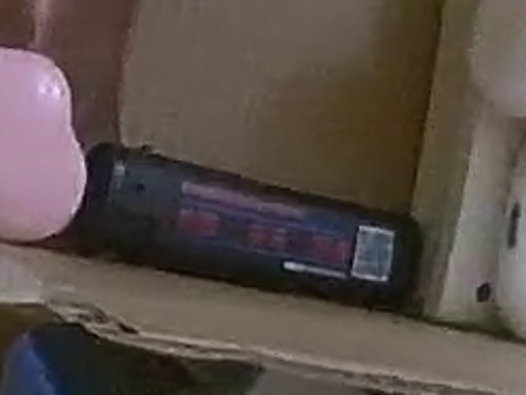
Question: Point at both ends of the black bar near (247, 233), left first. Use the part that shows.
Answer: (70, 191) and (423, 273)

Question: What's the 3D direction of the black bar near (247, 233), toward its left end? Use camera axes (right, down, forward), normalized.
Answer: x=-0.80, y=-0.20, z=-0.56

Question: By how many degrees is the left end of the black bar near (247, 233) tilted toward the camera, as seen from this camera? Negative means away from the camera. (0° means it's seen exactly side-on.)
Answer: 34

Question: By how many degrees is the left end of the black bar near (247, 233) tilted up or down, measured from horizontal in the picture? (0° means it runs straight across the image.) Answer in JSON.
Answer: {"direction": "up", "degrees": 13}

